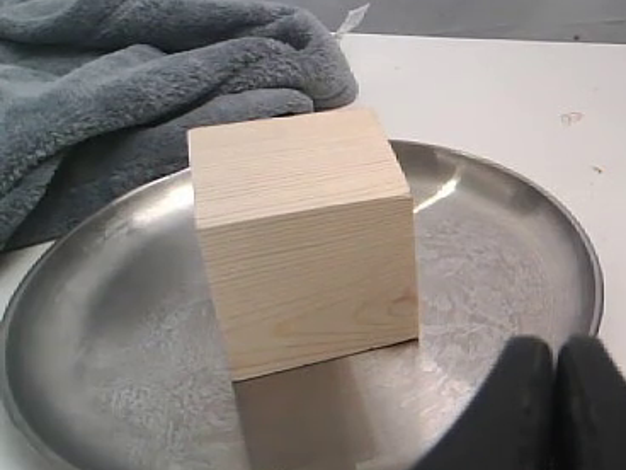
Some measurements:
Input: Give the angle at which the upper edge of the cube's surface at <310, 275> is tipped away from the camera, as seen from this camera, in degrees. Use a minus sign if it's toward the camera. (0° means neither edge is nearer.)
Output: -38
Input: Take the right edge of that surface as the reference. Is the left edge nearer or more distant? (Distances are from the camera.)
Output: nearer
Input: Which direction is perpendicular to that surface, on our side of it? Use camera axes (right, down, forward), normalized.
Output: x=0.17, y=0.57, z=-0.81
